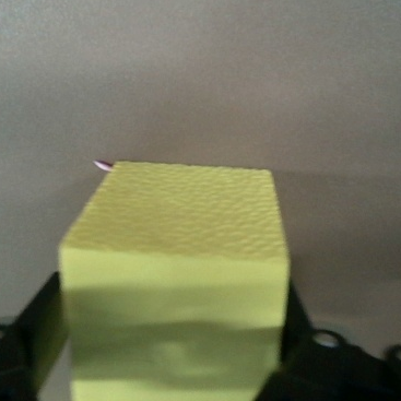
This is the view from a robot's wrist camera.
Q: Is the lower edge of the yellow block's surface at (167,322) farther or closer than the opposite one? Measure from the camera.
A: Farther.
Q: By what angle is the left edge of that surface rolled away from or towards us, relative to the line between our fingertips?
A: Away from us by 3°.
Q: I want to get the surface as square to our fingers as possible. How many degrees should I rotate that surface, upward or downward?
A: Turn it upward by 13°.
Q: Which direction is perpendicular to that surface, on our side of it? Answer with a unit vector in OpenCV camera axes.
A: [-0.04, 0.43, -0.90]
